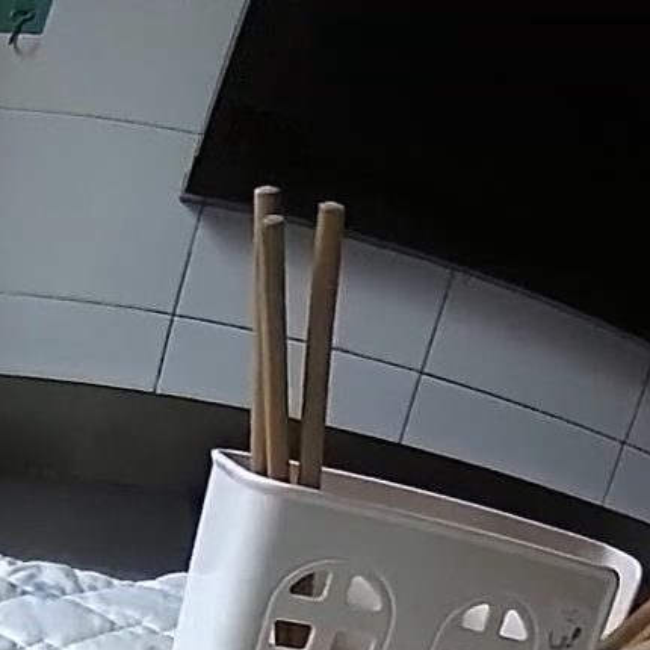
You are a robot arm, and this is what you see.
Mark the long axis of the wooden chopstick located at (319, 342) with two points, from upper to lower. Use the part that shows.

(331, 201) and (308, 486)

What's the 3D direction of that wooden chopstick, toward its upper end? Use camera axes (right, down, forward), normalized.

[0.07, -0.93, -0.37]

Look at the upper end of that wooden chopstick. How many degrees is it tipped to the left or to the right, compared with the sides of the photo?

to the right by 5 degrees

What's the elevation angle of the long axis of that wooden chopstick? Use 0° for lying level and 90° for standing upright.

65 degrees

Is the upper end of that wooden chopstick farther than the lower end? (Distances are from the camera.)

no

